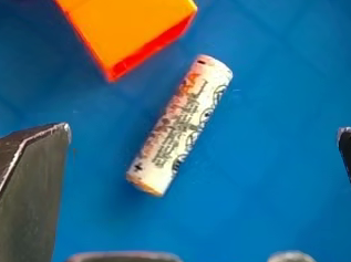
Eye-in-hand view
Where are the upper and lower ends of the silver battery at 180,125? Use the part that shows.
218,60 and 141,190

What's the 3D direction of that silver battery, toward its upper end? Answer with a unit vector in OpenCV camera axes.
[0.50, -0.86, 0.09]

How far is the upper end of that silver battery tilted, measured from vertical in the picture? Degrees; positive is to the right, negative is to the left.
30

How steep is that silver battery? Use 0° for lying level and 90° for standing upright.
3°

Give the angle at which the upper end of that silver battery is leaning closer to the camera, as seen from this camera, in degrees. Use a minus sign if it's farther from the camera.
-6

